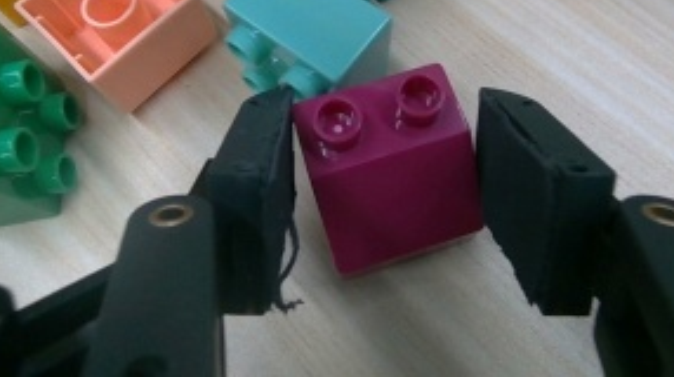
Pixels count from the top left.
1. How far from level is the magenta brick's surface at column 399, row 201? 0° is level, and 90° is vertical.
46°.
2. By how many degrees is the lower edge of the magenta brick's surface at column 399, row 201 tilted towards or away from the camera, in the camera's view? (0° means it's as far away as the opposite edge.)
Away from the camera by 31°.
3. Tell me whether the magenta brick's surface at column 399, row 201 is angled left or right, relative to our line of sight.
Right.
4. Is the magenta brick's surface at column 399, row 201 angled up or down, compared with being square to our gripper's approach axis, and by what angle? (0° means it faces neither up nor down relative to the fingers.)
0°.
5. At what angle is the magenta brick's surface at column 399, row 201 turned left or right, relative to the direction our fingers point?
Right by 12°.
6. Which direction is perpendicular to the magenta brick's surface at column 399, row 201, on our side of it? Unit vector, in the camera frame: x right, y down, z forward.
[0.20, 0.47, -0.86]
